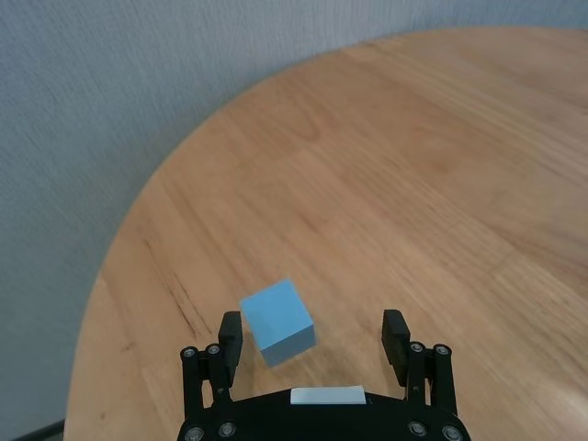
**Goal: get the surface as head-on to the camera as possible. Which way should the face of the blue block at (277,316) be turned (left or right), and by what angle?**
turn it 8 degrees right

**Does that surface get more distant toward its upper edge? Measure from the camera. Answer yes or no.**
yes

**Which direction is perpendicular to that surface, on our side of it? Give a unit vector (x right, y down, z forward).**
x=-0.08, y=-0.59, z=-0.80

